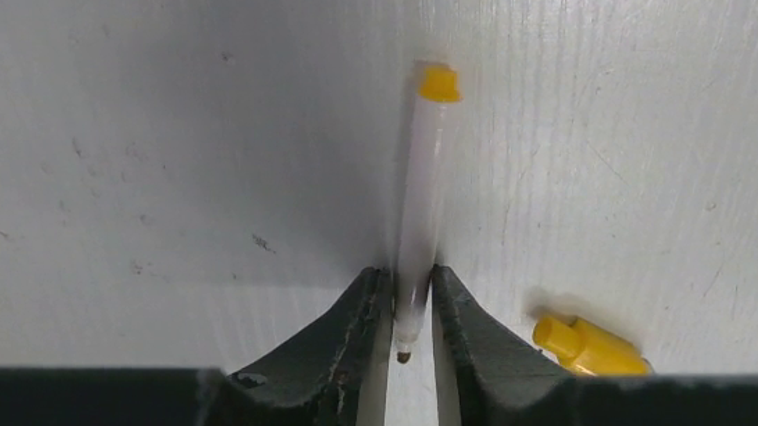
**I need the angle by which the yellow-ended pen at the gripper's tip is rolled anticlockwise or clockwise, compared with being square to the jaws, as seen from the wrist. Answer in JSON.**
{"direction": "clockwise", "degrees": 6}

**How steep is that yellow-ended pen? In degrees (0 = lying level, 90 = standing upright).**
2°

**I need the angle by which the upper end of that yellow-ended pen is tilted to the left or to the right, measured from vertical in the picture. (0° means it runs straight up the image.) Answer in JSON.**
{"direction": "right", "degrees": 6}

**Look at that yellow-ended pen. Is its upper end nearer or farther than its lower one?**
Nearer

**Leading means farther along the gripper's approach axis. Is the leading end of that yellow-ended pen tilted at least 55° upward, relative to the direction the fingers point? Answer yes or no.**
Yes

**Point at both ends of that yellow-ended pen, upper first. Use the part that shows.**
(437, 64) and (403, 363)

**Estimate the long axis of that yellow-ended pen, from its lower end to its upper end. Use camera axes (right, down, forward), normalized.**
x=0.06, y=-0.88, z=-0.47

